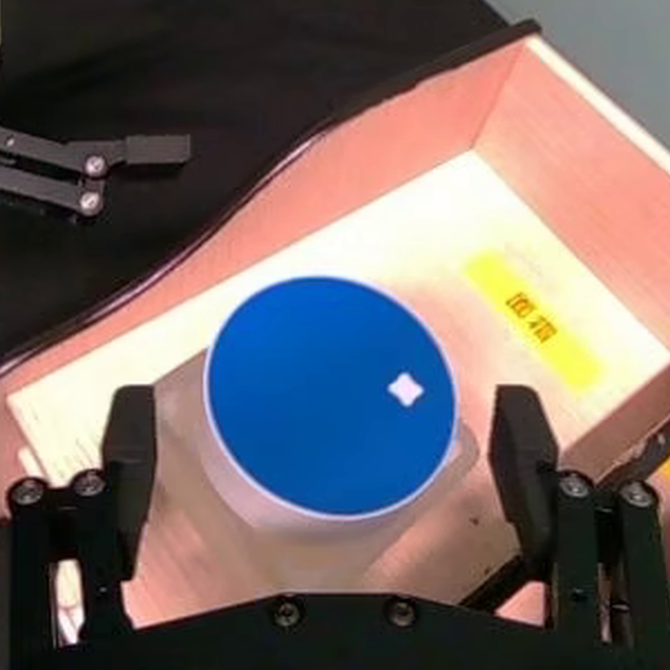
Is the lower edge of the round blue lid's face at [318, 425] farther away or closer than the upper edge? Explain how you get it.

Normal (right, down, forward): [-0.20, 0.55, -0.81]
Result: farther away

